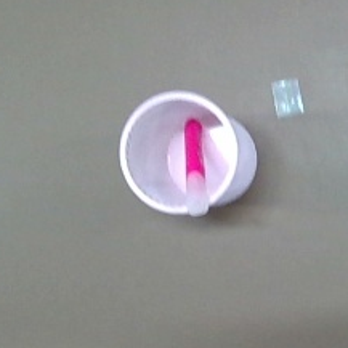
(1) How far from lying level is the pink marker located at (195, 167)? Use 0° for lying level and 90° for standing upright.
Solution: 50 degrees
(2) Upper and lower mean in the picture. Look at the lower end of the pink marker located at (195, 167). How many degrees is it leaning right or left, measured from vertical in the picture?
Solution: 4 degrees right
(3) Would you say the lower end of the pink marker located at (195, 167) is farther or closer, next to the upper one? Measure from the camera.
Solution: closer
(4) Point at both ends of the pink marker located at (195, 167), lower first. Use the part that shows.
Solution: (198, 215) and (191, 119)
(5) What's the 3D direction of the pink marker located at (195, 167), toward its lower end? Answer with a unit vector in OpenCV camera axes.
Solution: [0.01, 0.60, -0.80]
